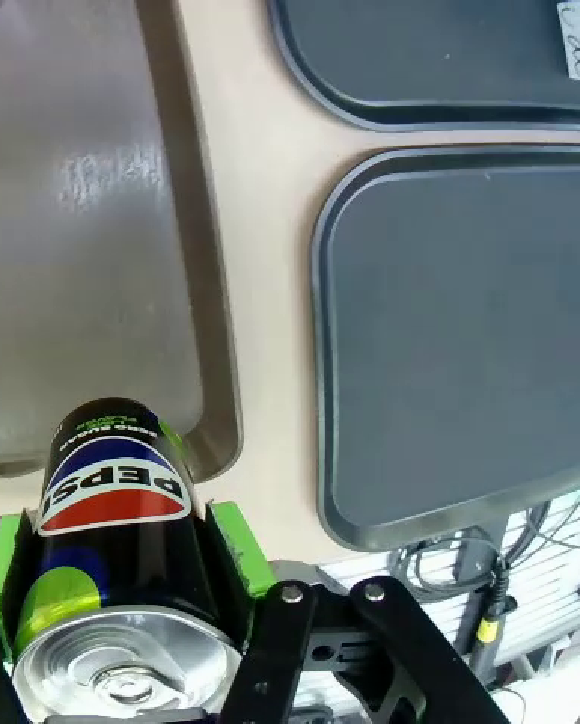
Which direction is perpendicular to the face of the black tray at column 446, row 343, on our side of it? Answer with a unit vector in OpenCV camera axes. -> (0.26, 0.38, -0.89)
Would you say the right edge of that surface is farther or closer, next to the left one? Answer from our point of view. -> Farther
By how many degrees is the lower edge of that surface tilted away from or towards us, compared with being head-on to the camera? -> 24 degrees away
